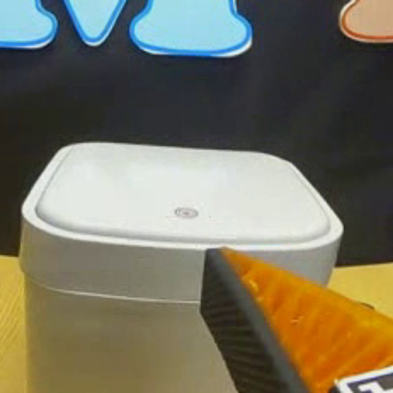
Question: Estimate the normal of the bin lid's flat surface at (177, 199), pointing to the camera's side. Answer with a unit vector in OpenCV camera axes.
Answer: [0.10, -0.92, -0.37]

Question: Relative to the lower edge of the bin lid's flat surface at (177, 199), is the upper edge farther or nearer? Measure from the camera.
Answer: Farther.

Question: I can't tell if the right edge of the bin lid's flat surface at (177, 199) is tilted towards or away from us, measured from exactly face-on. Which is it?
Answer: Away.

